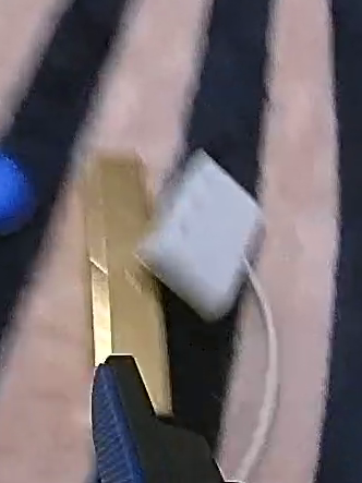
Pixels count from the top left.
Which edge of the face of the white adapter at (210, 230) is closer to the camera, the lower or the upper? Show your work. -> Normal (right, down, forward): x=0.48, y=-0.54, z=-0.69
Result: Lower
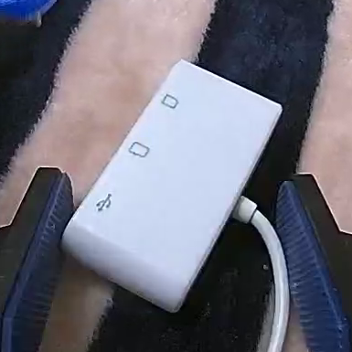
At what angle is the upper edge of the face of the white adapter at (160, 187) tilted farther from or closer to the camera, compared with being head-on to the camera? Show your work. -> Normal (right, down, forward): x=0.00, y=-0.46, z=-0.89
Result: Farther by 26°
